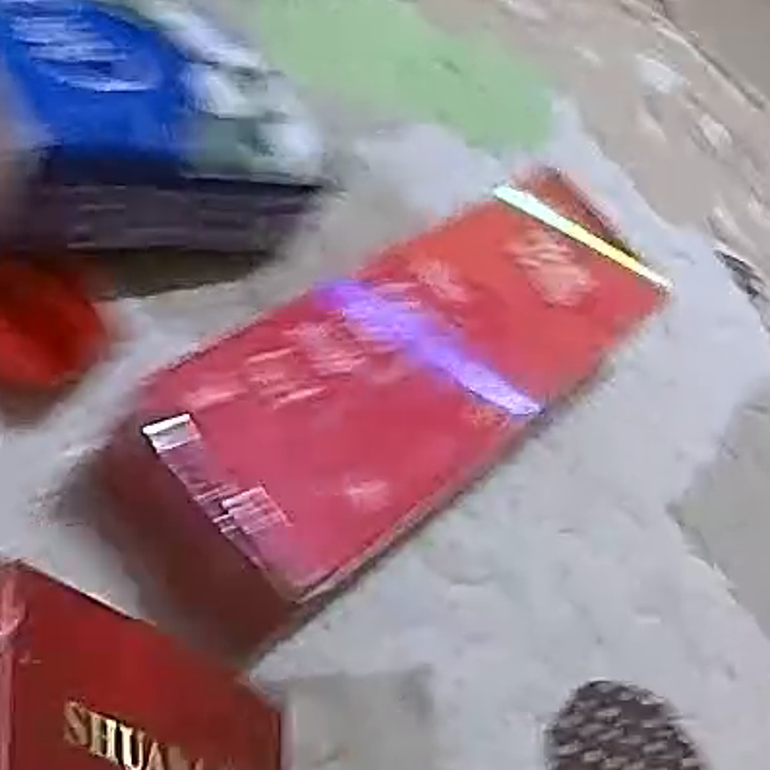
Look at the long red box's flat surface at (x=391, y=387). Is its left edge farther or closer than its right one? closer
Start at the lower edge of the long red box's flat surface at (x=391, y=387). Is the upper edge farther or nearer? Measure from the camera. farther
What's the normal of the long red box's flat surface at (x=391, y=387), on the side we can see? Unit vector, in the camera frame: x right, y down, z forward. x=0.53, y=-0.52, z=-0.67
